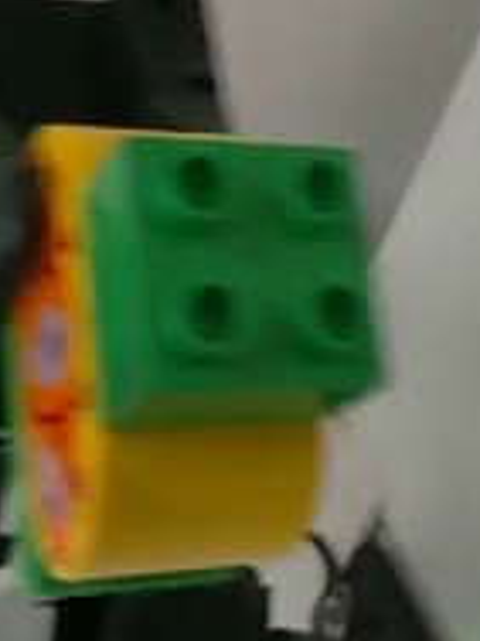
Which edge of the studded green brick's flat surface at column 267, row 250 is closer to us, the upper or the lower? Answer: Lower.
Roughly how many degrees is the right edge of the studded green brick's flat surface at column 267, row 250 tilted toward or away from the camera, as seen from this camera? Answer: Away by 19°.
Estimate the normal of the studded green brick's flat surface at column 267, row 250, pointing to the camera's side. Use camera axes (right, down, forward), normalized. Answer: [0.31, -0.11, -0.95]
